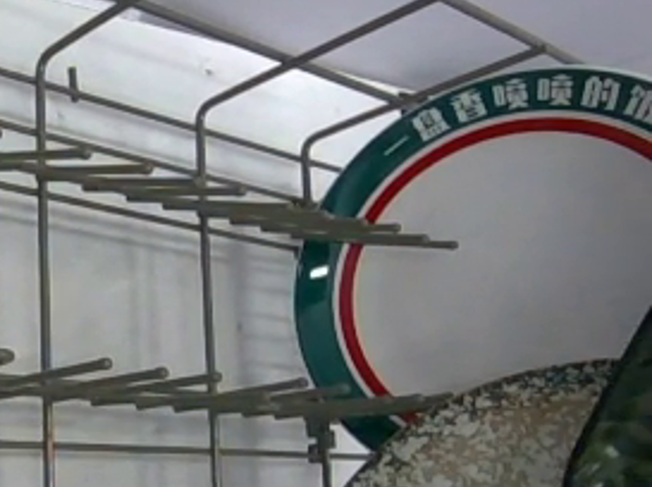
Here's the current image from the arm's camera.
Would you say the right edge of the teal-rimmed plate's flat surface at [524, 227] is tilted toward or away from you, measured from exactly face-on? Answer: toward me
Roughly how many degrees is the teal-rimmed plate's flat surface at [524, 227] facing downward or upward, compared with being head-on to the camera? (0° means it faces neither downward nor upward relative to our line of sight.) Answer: upward by 13°
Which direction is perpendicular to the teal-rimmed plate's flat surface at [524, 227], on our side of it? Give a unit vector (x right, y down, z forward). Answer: x=-0.31, y=-0.21, z=-0.93
